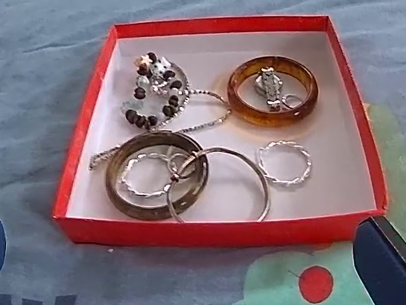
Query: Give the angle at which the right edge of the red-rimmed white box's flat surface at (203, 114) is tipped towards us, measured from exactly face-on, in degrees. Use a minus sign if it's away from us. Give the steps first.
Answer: Normal (right, down, forward): (-0.07, -0.62, -0.78)
Result: 6
